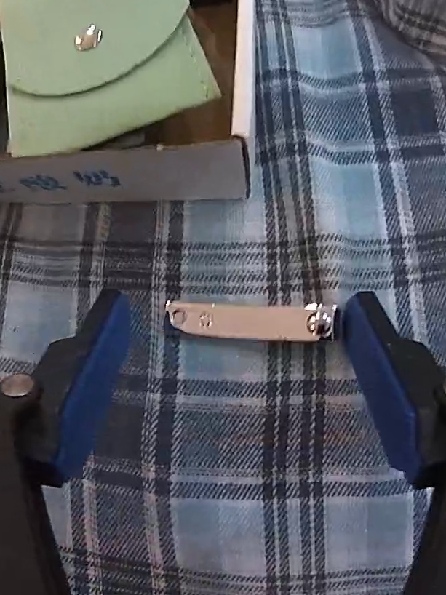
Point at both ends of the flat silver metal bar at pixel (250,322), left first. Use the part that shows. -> (164,317) and (335,324)
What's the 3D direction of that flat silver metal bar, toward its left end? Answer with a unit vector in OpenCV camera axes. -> [-0.97, -0.04, 0.24]
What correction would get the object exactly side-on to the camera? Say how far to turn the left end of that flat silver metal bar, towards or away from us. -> turn it 11° towards us
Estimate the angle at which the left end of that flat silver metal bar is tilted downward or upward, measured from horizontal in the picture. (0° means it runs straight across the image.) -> 2° up
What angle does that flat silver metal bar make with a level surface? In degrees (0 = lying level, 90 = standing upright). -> 7°
